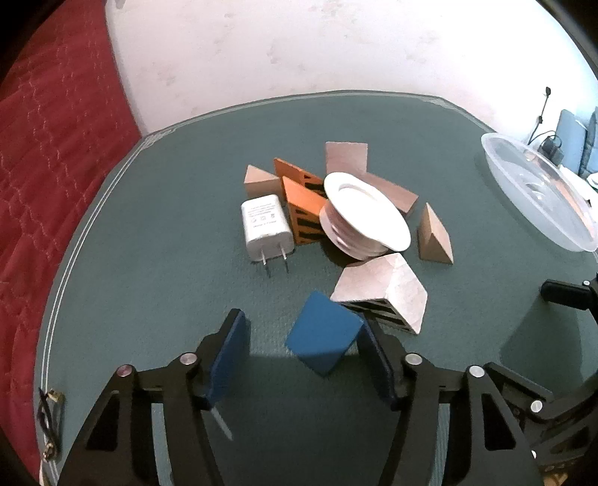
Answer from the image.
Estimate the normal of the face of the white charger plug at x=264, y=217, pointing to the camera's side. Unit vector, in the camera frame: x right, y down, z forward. [-0.07, -0.66, -0.75]
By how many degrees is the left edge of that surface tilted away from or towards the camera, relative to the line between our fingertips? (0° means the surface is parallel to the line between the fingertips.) 5 deg away from the camera
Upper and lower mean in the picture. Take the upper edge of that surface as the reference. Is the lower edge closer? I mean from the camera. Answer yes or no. Yes
